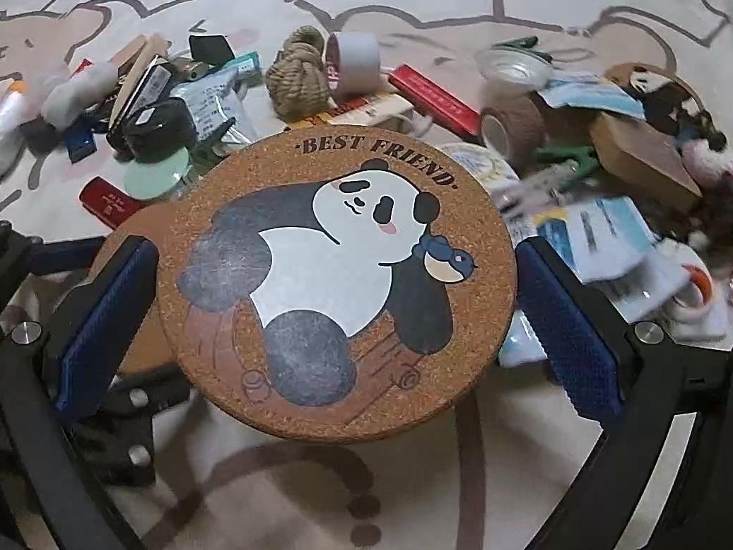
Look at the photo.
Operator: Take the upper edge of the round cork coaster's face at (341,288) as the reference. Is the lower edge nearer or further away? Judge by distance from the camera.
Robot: nearer
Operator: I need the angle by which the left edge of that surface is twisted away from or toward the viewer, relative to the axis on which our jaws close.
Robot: away by 2°
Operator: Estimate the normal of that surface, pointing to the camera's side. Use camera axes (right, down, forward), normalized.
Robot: (0.02, -0.40, -0.92)
